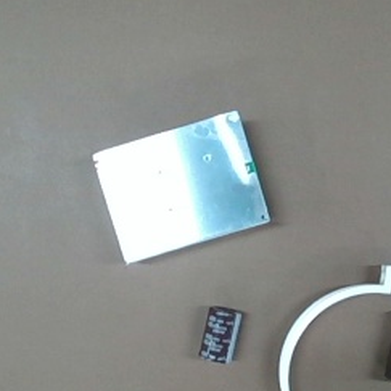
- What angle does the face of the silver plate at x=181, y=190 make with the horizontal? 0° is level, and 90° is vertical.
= 2 degrees
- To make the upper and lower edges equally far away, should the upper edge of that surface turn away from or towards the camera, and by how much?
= turn it towards the camera by 2 degrees
